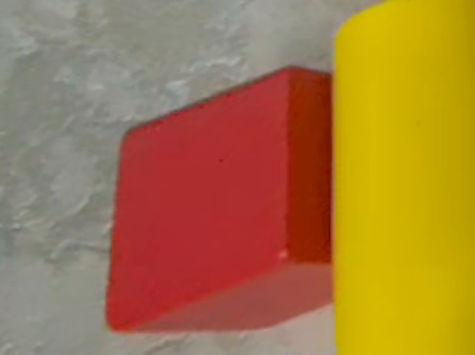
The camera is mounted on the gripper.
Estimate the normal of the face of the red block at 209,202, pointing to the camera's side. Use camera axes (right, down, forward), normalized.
[-0.68, -0.17, -0.71]
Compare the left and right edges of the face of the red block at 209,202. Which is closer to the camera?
the right edge
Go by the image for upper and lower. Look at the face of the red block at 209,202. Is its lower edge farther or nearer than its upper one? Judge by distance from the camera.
nearer
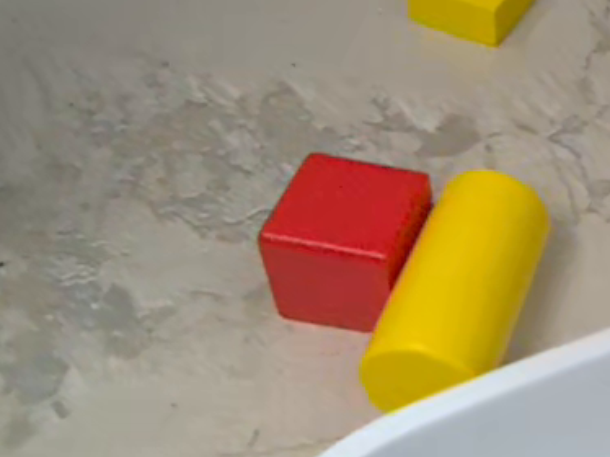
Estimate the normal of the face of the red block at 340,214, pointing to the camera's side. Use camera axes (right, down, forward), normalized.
[-0.16, -0.67, -0.72]
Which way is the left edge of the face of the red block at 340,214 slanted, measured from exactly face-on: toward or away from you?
away from me
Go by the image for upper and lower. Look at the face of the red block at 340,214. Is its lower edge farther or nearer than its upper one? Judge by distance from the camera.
nearer
